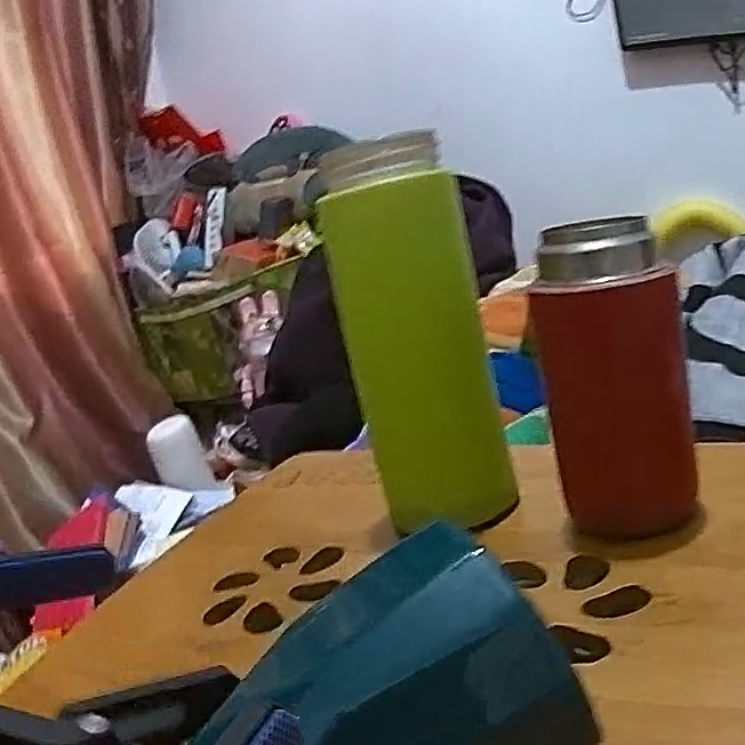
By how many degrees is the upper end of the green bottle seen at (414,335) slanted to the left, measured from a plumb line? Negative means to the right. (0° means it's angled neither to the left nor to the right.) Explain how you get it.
Ends: upper (381,137); lower (455,533)
Axis, lower to upper (right, down, forward): [-0.22, -0.96, -0.20]
Up: [-0.25, -0.94, -0.22]
Result: -2
